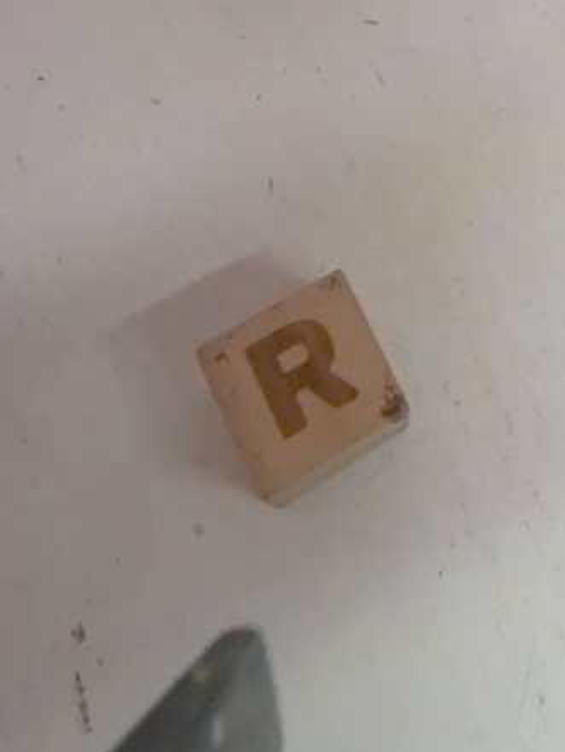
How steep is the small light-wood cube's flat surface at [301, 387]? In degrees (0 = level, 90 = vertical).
0°.
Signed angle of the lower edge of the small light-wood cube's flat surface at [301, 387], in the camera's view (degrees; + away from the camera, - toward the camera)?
-8
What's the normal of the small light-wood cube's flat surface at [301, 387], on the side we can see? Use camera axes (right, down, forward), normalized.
x=-0.09, y=-0.16, z=-0.98
